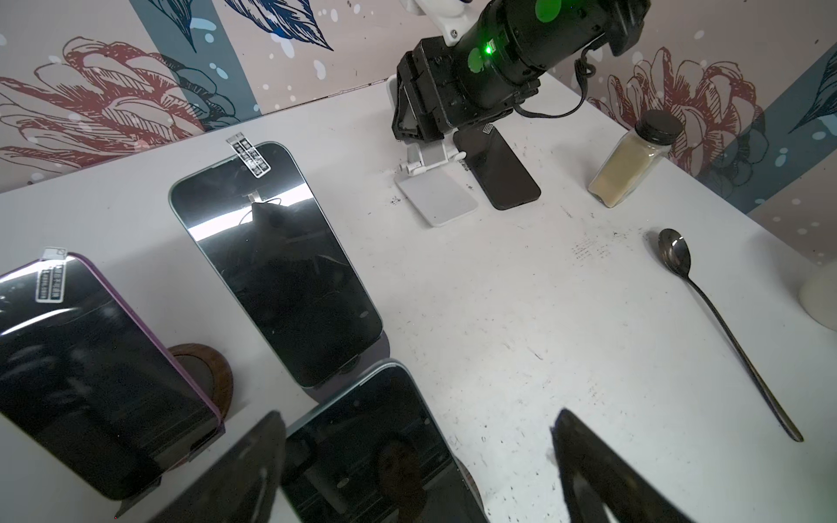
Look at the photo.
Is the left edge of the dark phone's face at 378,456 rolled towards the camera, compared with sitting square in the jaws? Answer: Yes.
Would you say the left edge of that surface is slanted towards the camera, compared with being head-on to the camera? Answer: Yes.
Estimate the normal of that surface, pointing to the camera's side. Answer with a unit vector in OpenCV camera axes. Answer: (0.36, -0.02, -0.93)
